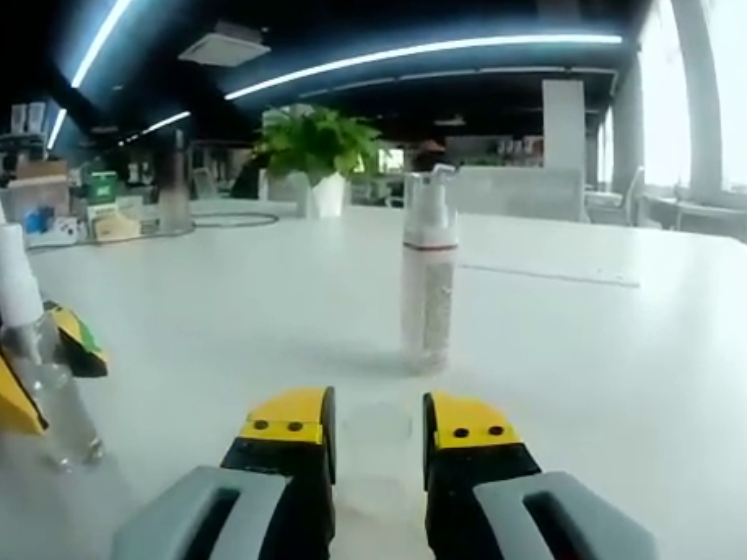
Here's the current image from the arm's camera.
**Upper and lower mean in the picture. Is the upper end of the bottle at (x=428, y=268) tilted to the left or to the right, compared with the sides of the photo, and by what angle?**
To the right by 1 degree

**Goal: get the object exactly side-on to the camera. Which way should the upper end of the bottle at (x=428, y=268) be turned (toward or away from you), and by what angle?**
Turn it away from me by 15 degrees

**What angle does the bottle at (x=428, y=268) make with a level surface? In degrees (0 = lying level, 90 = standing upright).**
88 degrees

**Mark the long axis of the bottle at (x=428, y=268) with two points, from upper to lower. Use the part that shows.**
(x=429, y=165) and (x=425, y=372)

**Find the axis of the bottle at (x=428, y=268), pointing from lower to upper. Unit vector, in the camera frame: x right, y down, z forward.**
[-0.01, -0.96, -0.27]

